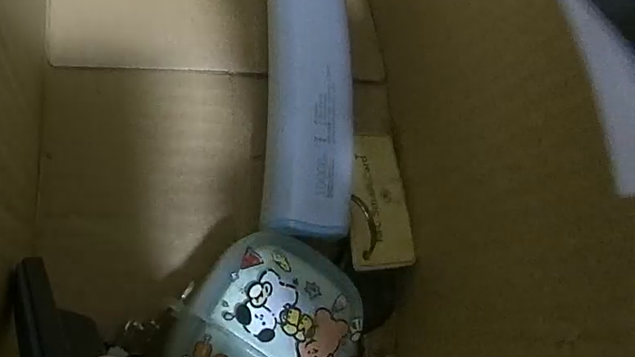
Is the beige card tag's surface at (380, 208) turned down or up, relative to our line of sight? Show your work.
Normal (right, down, forward): [0.56, -0.36, -0.75]
Result: Up.
